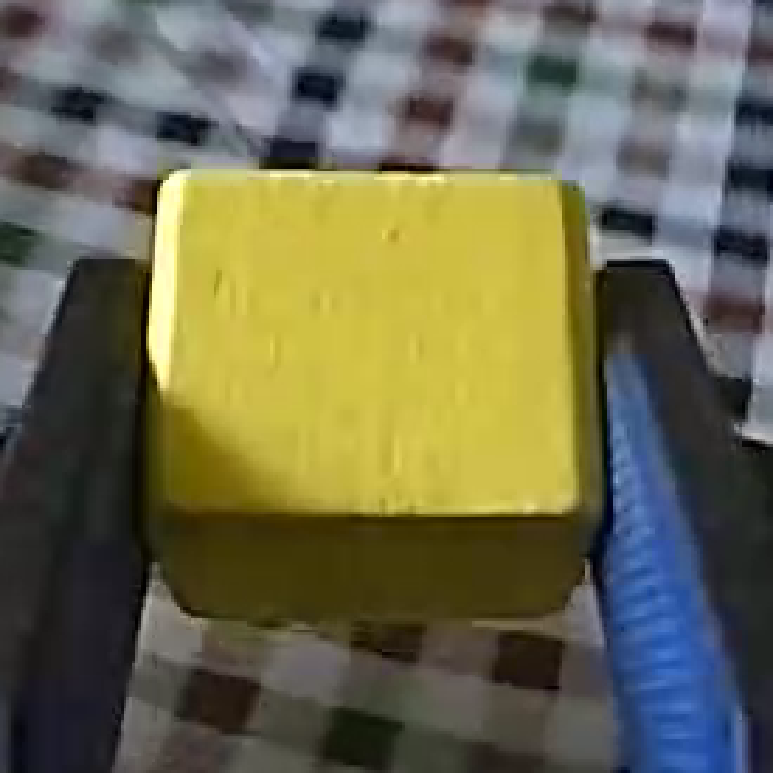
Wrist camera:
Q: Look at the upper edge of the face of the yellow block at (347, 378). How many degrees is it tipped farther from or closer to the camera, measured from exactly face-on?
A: 19 degrees farther from the camera
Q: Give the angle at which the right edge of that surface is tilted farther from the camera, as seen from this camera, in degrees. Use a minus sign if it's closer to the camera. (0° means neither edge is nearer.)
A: 0
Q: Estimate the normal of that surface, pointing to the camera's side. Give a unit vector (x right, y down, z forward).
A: (0.02, -0.32, -0.95)
